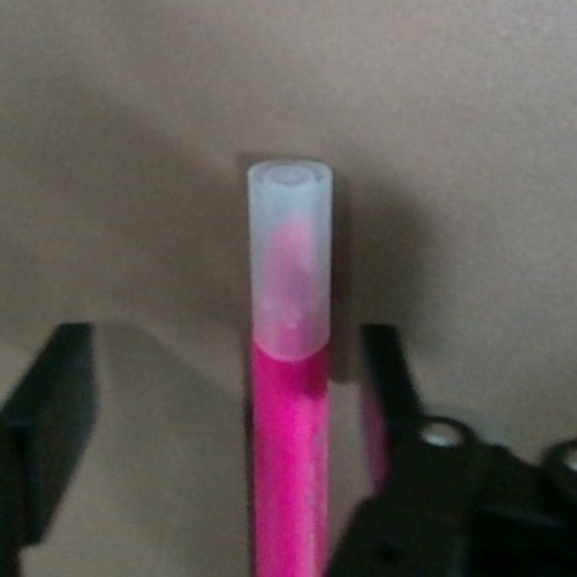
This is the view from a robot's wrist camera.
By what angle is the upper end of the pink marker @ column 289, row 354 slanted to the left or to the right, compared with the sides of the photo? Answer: 0 deg.
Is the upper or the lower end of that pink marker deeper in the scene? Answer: Lower.
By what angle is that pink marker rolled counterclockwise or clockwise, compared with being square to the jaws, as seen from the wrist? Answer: 0 deg.
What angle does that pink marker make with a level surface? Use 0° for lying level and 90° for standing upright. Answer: 1 deg.
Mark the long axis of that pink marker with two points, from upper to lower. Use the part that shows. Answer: column 287, row 162 and column 291, row 576
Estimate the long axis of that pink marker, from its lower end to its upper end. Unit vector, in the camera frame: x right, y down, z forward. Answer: x=-0.01, y=-0.85, z=-0.52
